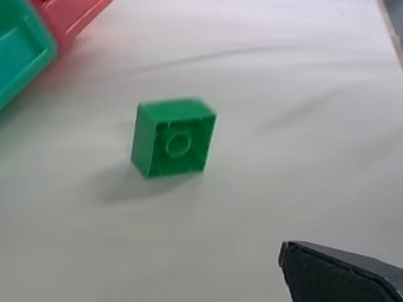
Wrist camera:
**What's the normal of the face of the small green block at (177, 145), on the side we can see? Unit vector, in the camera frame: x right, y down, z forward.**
(0.49, 0.50, -0.71)

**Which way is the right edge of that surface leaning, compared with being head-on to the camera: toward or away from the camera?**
away

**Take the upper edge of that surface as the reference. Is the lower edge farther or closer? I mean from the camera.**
farther

